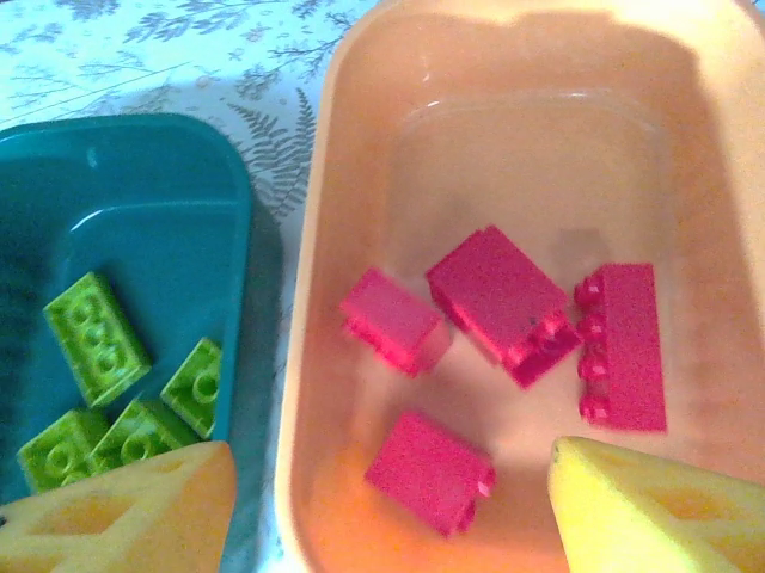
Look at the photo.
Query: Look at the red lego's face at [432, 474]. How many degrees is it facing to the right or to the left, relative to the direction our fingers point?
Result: 13° left.
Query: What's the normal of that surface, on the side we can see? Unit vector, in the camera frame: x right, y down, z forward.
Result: (-0.20, -0.22, -0.96)
